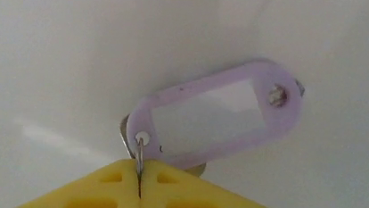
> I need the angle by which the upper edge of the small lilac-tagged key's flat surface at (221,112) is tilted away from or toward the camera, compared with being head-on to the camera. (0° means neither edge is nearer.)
23° toward.
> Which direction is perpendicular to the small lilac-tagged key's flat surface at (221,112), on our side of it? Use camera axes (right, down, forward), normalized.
[0.03, 0.37, -0.93]
